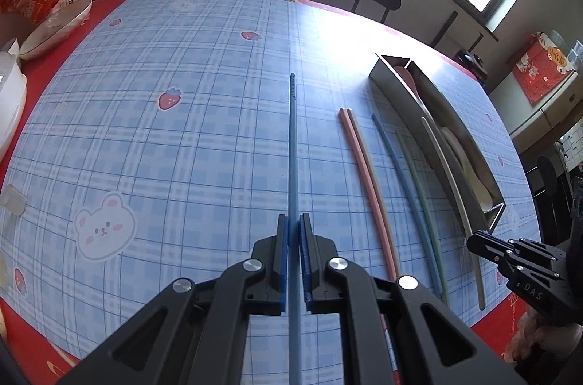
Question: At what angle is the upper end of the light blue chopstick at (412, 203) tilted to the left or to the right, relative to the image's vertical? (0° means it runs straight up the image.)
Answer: 20 degrees left.

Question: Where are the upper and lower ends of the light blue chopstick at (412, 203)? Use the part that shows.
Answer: (372, 114) and (440, 296)

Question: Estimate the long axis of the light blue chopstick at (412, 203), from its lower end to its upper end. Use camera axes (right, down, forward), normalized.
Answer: [-0.24, -0.92, 0.31]

